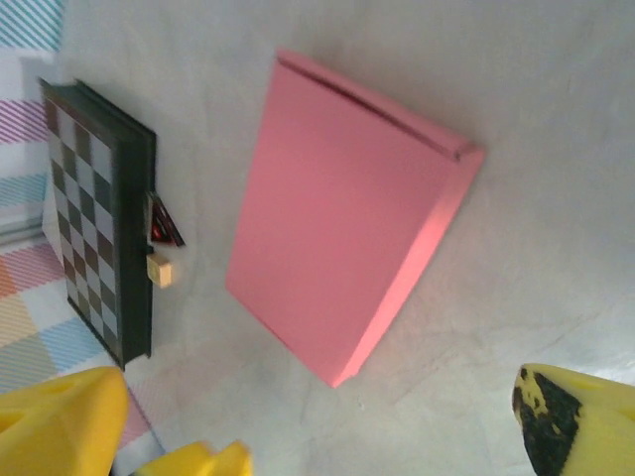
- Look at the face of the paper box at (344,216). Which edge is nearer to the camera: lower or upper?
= Upper
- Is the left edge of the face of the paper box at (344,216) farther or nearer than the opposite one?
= Farther
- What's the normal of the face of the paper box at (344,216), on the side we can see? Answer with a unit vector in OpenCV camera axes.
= (-0.61, 0.29, -0.74)
